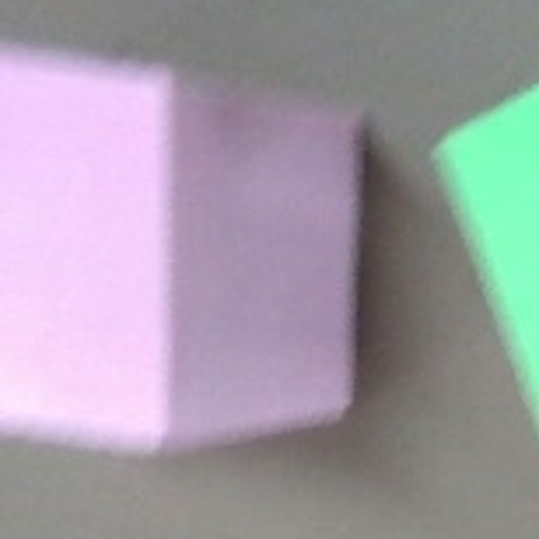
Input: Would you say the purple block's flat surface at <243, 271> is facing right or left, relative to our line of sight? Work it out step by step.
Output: Normal (right, down, forward): x=0.85, y=0.10, z=-0.52
Result: right
